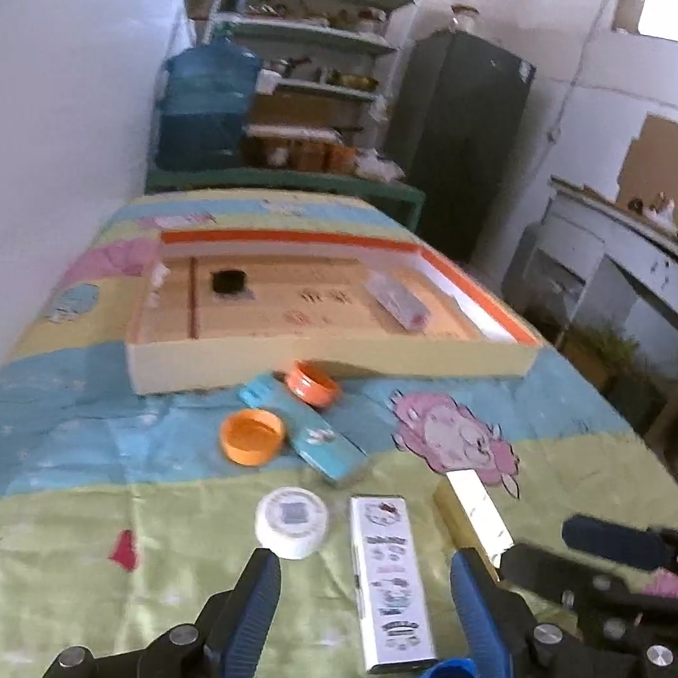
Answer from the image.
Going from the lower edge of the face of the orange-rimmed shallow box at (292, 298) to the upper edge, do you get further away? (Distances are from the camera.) yes
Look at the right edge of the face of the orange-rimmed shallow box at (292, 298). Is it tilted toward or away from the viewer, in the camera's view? away
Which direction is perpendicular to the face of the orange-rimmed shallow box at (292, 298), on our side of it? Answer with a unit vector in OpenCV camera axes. x=0.18, y=-0.86, z=-0.48
